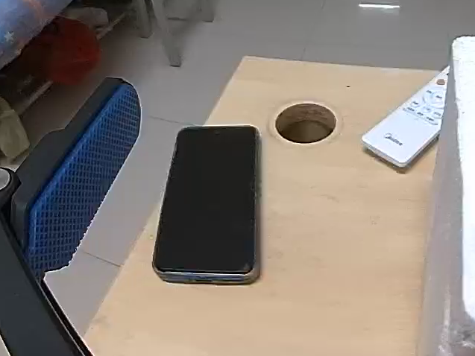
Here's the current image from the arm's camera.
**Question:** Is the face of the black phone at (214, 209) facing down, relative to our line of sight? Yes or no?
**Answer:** no

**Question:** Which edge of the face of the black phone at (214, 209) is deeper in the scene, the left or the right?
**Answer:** left

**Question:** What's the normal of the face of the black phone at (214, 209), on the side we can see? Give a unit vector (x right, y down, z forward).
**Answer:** (-0.14, -0.64, -0.75)

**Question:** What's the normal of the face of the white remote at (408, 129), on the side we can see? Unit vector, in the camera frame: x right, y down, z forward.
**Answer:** (-0.15, -0.62, -0.77)

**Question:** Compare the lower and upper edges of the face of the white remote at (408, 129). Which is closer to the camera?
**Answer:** lower

